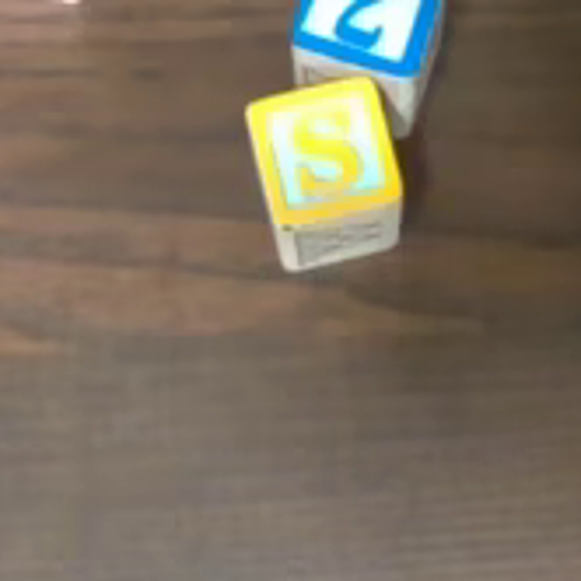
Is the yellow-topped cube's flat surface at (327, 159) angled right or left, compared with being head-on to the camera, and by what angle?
left by 3 deg
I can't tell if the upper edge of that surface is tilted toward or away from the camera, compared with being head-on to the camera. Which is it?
away
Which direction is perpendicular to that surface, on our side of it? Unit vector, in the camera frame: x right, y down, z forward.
[-0.07, -0.24, -0.97]
